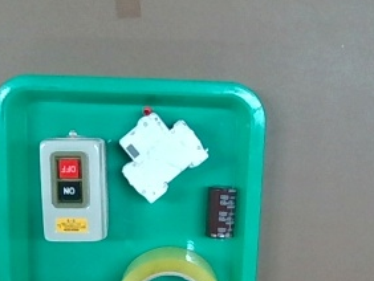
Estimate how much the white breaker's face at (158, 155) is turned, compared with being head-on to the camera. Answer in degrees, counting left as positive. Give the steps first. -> Normal (right, down, forward): (-0.04, 0.00, -1.00)
Result: 5
